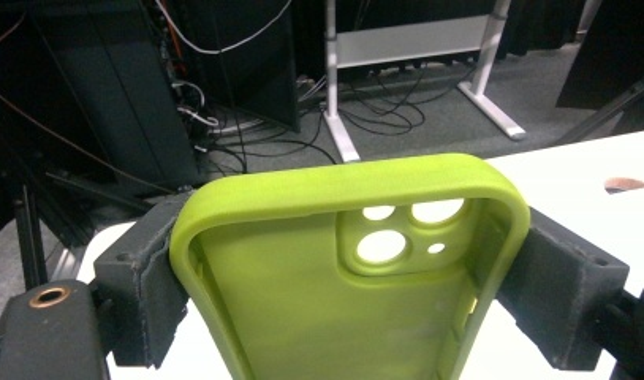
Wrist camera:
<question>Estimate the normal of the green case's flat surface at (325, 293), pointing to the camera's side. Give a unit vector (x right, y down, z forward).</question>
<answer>[0.12, 0.55, -0.82]</answer>
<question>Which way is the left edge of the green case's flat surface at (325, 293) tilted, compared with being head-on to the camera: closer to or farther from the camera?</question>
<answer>Closer to the camera</answer>
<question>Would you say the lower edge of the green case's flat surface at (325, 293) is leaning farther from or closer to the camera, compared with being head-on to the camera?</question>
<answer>Farther from the camera</answer>
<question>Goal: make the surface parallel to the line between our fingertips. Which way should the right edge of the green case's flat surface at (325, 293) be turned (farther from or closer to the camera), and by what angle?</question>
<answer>Turn it closer to the camera by 5°</answer>
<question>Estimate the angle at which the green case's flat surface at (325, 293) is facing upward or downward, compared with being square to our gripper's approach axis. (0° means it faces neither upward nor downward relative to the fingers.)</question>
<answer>Downward by 16°</answer>
